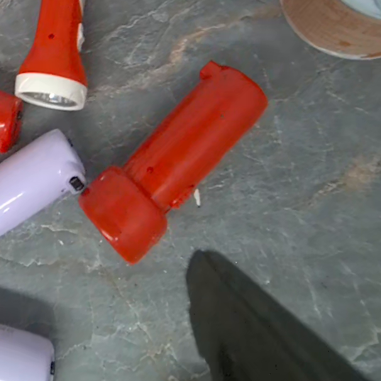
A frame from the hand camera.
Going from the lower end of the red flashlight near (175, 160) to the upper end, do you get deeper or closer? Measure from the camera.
deeper
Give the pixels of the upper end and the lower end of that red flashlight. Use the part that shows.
(250, 78) and (104, 238)
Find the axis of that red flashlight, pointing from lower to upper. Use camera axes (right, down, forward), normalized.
[0.67, -0.72, 0.16]
